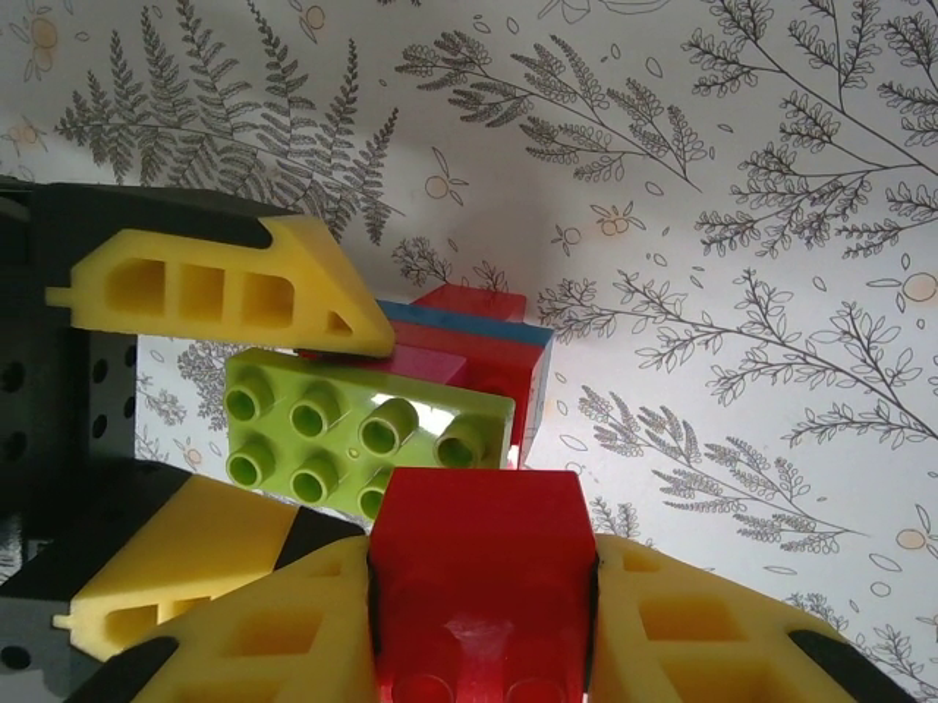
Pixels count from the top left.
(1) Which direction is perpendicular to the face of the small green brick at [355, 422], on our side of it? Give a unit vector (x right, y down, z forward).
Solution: [-0.25, 0.25, -0.94]
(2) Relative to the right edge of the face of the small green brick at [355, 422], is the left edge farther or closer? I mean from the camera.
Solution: farther
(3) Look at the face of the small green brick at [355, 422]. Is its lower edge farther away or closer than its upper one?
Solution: farther away
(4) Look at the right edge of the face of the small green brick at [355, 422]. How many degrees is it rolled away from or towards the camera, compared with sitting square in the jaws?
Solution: towards the camera by 14 degrees
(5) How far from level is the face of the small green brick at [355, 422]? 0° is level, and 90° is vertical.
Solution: 3 degrees
